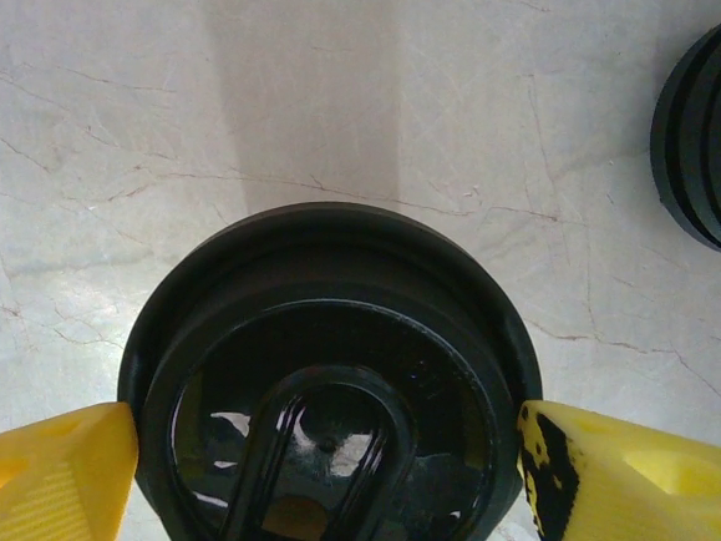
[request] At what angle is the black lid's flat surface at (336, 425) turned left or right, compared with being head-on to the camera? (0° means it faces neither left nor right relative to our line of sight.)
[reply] 1° right
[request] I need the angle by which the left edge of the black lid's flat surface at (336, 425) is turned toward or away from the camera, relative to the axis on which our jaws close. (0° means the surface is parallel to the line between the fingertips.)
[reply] 1° away
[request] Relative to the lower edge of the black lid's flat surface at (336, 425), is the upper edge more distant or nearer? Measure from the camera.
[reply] nearer
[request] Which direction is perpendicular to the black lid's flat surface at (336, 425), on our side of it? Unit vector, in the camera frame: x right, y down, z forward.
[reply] (0.06, 0.31, -0.95)
